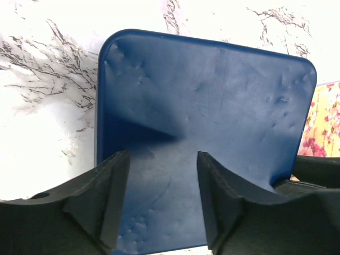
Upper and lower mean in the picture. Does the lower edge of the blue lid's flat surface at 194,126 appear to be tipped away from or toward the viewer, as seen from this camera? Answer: away from the viewer
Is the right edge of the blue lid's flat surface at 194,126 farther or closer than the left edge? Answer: farther
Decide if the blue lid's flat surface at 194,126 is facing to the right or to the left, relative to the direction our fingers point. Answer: to the right
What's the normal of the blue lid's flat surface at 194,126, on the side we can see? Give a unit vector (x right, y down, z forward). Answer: [0.31, 0.26, -0.91]
